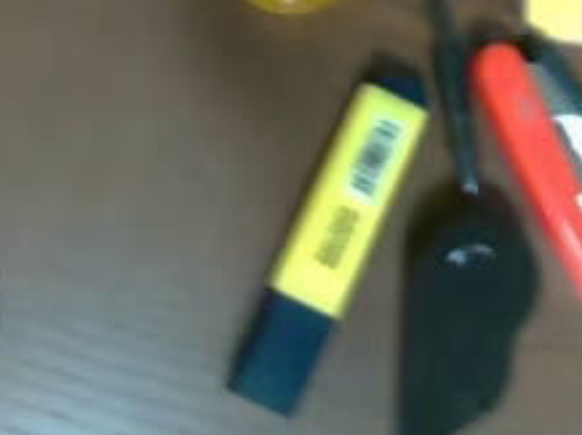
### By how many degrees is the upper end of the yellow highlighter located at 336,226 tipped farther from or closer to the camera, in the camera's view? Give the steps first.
Ends: upper 407,69; lower 256,401
Axis, lower to upper (right, down, forward): (0.43, -0.90, 0.01)
Result: farther by 2 degrees

